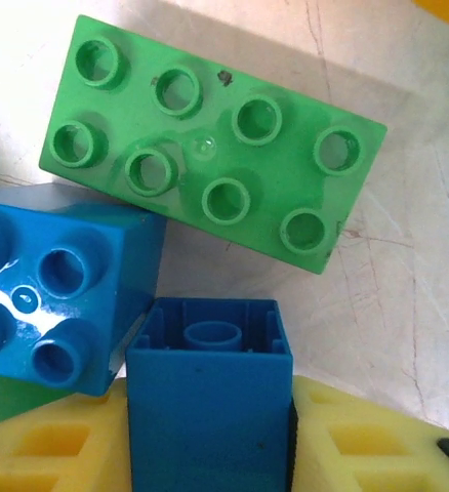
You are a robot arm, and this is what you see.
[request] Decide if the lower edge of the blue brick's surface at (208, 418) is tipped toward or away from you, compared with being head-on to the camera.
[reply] Away from me
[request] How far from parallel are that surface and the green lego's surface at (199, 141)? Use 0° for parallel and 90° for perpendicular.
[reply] 4°
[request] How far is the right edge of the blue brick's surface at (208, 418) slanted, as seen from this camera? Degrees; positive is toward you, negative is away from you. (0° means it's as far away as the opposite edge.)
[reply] 3
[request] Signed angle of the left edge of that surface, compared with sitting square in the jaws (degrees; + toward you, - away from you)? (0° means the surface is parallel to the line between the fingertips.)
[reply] -3
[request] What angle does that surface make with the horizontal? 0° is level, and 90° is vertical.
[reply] 4°
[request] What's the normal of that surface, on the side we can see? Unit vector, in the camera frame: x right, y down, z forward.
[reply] (0.00, 0.15, -0.99)
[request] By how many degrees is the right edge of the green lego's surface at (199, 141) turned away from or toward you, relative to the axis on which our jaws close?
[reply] Toward me by 5°
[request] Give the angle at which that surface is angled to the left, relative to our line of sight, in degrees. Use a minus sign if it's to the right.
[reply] 6
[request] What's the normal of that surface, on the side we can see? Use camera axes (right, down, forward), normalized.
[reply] (-0.05, 0.21, -0.98)
